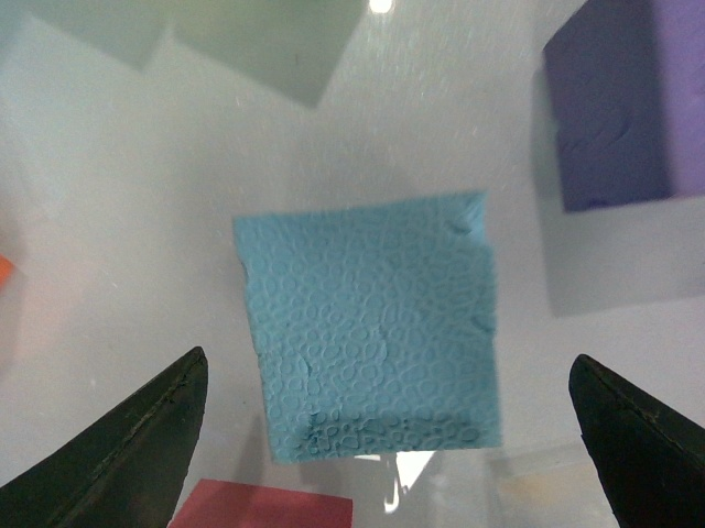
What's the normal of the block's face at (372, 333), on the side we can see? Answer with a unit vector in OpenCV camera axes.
[-0.04, 0.00, -1.00]

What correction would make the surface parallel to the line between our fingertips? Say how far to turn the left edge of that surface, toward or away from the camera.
Turn it 3 degrees toward the camera

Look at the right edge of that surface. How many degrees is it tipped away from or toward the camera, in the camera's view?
0 degrees

